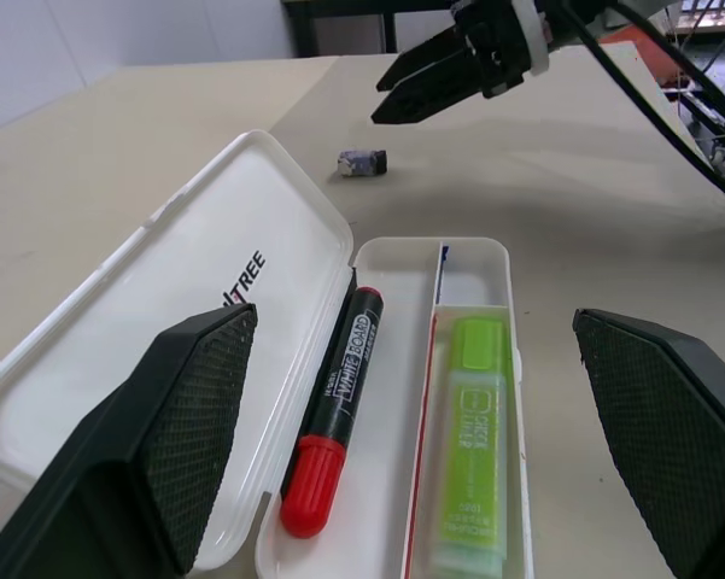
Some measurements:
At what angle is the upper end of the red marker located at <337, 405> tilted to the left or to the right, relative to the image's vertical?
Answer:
17° to the right
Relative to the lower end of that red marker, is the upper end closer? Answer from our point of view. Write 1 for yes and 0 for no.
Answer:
0
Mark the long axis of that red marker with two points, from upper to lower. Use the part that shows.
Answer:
<373, 289> and <296, 536>
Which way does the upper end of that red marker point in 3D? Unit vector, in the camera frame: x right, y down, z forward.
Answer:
[0.22, -0.65, 0.73]
